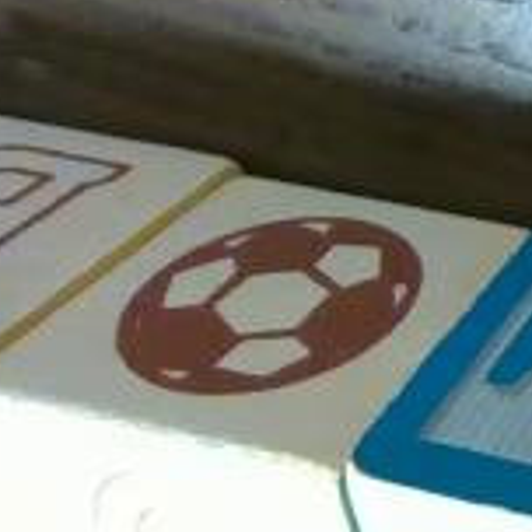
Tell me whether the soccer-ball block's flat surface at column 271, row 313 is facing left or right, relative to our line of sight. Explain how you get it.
Normal (right, down, forward): x=-0.27, y=-0.73, z=-0.63
Result: left
